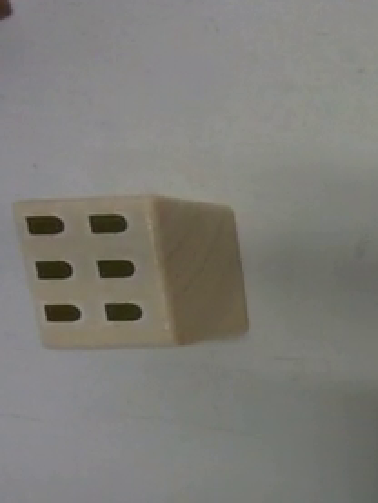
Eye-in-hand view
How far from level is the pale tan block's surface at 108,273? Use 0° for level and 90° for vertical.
3 deg
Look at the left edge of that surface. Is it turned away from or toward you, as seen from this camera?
Away
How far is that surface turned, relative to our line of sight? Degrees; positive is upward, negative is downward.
-5
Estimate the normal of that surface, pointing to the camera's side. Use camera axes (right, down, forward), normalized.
(-0.49, 0.03, -0.87)
